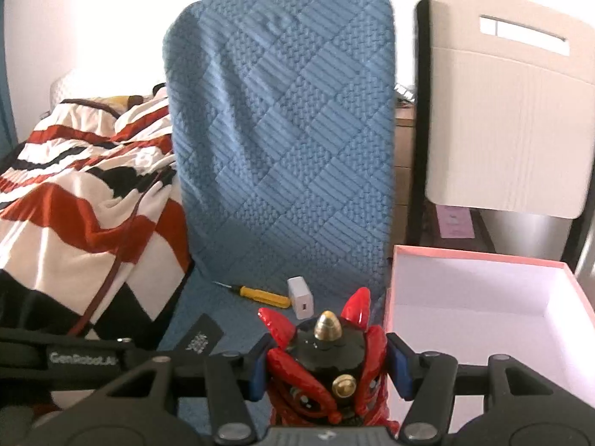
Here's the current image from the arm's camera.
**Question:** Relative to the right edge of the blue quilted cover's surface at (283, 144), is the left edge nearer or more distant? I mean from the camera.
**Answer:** more distant

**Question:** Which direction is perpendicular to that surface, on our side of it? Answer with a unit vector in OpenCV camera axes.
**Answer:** [-0.29, 0.36, -0.89]

